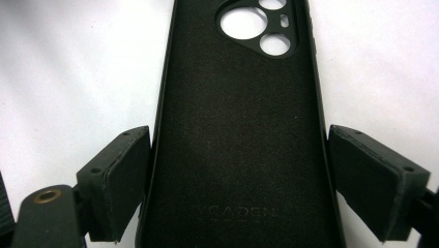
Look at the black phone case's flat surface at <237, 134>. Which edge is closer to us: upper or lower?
The lower edge.
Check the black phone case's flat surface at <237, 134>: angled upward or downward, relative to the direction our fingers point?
Upward.
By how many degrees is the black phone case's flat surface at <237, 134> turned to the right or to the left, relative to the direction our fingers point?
4° to the left.
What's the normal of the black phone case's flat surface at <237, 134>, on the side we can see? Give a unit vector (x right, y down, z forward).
x=-0.04, y=-0.44, z=-0.90
